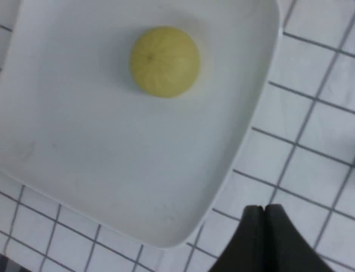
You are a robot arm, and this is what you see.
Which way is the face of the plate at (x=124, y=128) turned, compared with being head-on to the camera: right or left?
left
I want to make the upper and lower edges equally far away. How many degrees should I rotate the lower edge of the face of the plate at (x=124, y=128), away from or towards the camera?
turn it towards the camera by 4°
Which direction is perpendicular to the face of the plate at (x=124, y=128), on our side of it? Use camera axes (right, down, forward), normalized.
(-0.41, 0.07, -0.91)
